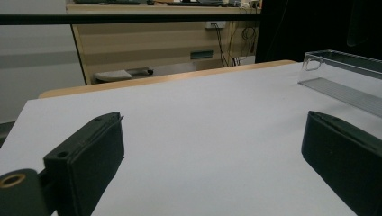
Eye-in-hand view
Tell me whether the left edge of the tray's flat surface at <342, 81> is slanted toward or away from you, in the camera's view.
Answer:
Away
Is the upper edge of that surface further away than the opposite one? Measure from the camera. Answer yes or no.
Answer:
No
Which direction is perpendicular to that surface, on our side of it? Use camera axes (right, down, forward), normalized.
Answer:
(-0.89, 0.26, -0.37)
